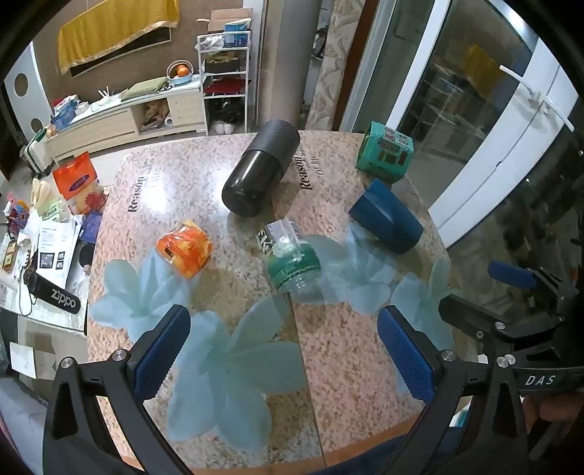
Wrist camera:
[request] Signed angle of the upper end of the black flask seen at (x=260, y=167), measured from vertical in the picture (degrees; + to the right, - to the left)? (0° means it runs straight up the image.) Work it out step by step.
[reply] Ends: upper (x=288, y=121); lower (x=235, y=214)
Result: 30
